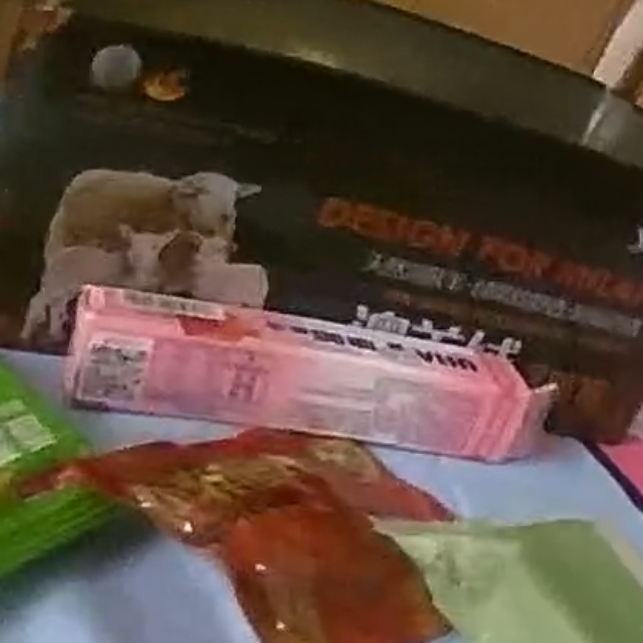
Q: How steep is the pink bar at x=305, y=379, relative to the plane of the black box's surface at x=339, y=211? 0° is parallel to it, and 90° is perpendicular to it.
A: 1 degree.
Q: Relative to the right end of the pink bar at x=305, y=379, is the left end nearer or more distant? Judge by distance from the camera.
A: Nearer.
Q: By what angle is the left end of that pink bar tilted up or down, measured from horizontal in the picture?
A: Up by 9 degrees.
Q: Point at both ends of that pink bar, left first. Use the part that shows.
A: x=65, y=345 and x=546, y=424
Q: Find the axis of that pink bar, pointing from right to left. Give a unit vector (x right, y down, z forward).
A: (-0.93, -0.20, -0.30)
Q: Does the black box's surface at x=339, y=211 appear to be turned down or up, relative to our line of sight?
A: Down.
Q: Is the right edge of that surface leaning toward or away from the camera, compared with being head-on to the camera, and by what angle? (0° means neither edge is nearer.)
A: Away from the camera by 11 degrees.
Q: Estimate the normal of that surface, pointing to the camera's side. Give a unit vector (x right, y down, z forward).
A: (0.18, 0.43, -0.88)
